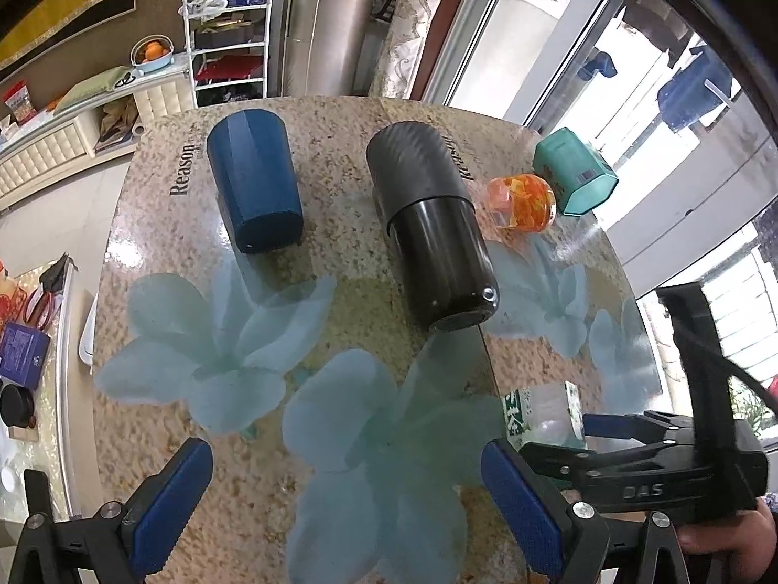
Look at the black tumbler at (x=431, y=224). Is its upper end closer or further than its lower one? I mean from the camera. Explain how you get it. Ends: upper (x=397, y=122); lower (x=458, y=329)
Axis, lower to upper (right, down, forward): (-0.18, -0.93, 0.31)
Result: further
